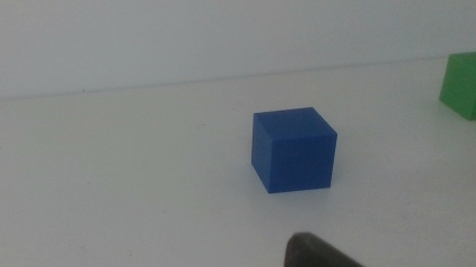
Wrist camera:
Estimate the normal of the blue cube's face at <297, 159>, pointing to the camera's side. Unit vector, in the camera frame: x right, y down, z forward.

[0.25, 0.53, -0.81]

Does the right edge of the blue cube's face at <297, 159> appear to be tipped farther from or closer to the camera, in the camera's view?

Farther from the camera

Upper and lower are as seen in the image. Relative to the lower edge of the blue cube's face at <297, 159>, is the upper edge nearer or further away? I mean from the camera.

Nearer

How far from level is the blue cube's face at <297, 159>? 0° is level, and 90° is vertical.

85 degrees

